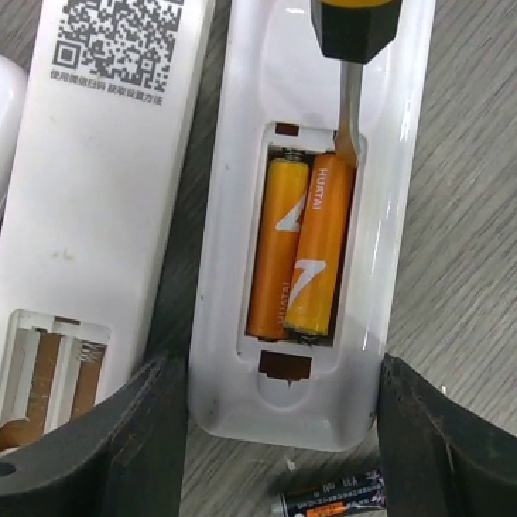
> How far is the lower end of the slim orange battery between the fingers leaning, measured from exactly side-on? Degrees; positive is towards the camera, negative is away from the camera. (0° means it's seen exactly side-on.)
2
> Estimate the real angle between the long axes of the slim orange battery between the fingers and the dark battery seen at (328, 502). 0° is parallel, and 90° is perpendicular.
71°
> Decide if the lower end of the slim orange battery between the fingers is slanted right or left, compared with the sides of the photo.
left
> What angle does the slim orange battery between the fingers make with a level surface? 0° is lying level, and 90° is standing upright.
2°
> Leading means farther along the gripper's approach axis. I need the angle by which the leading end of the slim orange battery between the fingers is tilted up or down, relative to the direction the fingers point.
44° up
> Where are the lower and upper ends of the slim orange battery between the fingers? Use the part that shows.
(261, 338) and (293, 151)
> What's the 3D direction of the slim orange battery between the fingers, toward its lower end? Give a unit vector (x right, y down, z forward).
[-0.17, 0.99, 0.00]
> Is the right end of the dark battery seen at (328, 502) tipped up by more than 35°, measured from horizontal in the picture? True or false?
false
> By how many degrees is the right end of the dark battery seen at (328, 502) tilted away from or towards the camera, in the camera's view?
7° away
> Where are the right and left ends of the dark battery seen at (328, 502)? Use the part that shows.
(385, 488) and (271, 515)
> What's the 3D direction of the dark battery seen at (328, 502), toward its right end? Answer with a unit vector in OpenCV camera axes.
[0.98, -0.17, 0.09]
